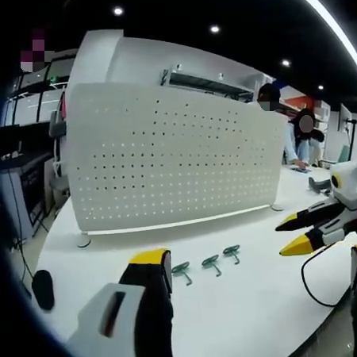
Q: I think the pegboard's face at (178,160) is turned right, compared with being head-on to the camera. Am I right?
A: yes
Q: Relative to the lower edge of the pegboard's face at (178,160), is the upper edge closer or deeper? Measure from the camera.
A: closer
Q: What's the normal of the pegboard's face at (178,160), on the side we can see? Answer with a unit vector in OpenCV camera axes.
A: x=0.26, y=0.28, z=-0.92
